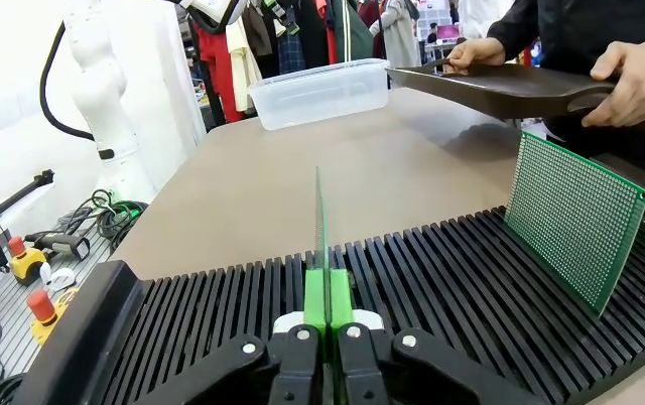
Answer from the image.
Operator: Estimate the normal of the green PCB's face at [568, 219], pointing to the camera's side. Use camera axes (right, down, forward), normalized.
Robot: [-0.99, 0.00, -0.10]
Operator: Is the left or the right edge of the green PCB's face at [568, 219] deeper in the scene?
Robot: The left edge
